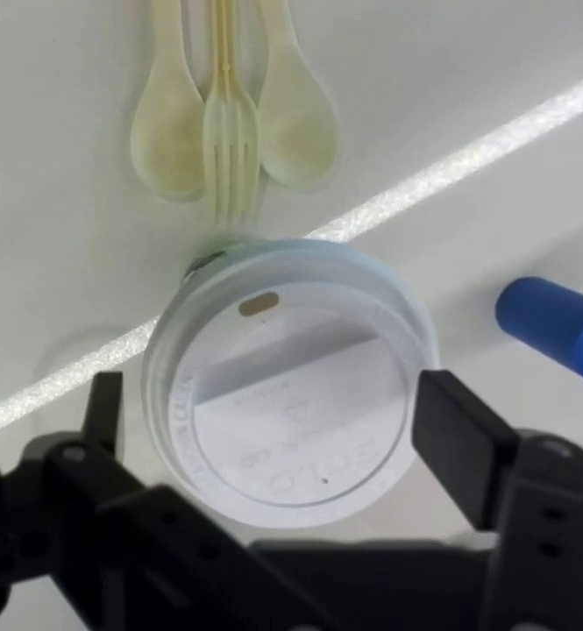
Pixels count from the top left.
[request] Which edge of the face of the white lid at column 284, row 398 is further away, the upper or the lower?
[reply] Lower
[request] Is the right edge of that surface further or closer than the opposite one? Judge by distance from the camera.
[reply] Further
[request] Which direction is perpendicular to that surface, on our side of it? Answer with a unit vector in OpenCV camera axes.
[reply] [0.16, 0.29, -0.94]
